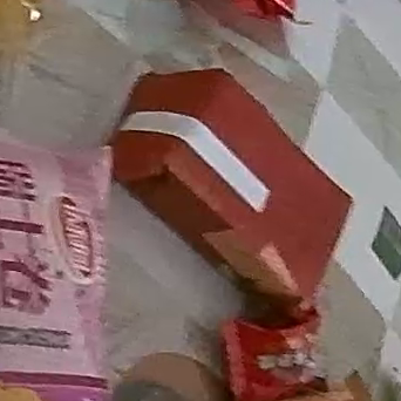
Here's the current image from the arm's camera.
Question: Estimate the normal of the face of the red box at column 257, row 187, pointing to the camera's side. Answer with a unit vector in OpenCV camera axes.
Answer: x=0.61, y=-0.20, z=-0.77

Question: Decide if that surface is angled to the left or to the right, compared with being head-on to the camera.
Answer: Right

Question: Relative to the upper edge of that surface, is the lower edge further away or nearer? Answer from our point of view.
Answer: Nearer

